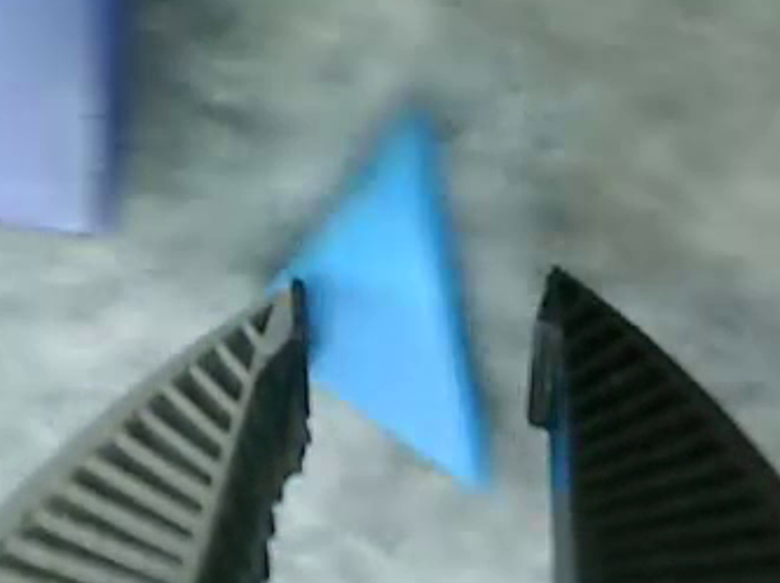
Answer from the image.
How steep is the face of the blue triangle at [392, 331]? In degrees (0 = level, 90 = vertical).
11°
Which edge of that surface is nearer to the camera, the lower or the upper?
upper
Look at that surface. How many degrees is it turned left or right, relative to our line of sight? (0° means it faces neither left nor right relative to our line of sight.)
11° left
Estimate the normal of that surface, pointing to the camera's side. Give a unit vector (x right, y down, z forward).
(-0.16, 0.51, -0.85)
